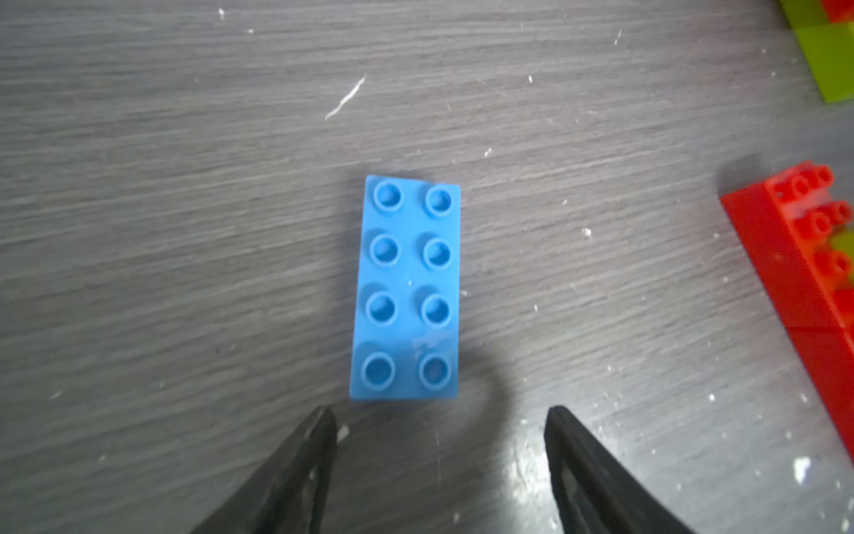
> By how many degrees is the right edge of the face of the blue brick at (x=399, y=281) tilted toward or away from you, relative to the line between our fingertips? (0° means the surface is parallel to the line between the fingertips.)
9 degrees away from me
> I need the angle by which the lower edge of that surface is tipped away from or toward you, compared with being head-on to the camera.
8 degrees toward me
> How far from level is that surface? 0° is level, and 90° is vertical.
2 degrees
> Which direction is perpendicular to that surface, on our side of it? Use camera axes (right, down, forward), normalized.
[0.14, -0.18, -0.97]
